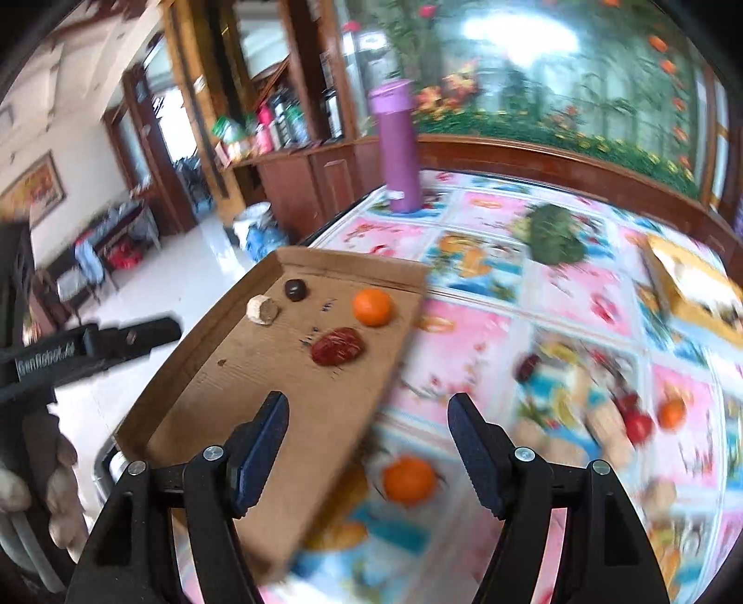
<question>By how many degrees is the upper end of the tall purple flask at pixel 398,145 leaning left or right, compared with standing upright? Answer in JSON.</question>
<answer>{"direction": "none", "degrees": 0}</answer>
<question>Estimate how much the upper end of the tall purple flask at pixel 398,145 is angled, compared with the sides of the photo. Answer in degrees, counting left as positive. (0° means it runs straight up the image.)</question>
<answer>7</answer>
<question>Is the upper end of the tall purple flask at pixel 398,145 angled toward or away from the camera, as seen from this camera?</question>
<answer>toward</answer>
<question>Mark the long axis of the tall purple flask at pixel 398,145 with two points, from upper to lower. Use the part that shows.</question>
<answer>388,79 and 405,213</answer>
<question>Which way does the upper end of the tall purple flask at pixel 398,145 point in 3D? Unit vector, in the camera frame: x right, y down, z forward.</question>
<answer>(-0.14, -0.75, -0.65)</answer>
